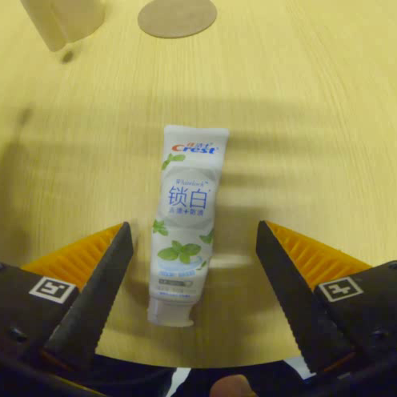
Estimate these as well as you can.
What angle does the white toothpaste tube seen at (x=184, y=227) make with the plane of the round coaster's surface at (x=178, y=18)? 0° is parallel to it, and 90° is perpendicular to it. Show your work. Ends: upper (x=199, y=126); lower (x=169, y=326)
Axis, lower to upper (right, down, forward): [0.11, -0.96, 0.24]
Other normal: [-0.06, -0.12, -0.99]
Result: 7 degrees.
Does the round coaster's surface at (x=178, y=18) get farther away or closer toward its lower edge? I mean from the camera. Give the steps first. Normal (right, down, forward): [-0.06, -0.12, -0.99]
Result: Closer.
